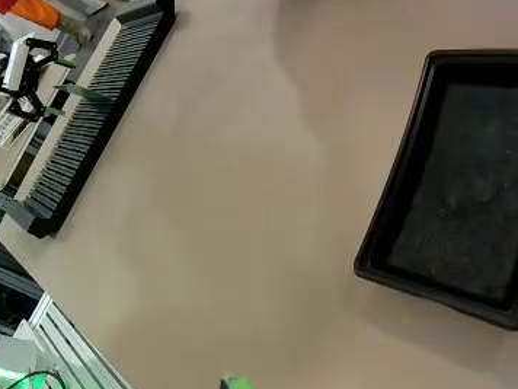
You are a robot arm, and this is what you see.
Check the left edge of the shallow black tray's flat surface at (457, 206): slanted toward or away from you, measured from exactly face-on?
away

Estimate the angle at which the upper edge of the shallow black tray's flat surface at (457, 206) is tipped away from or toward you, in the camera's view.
away by 30°

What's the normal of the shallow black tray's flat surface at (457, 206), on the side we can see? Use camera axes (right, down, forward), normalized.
[-0.63, -0.47, -0.62]

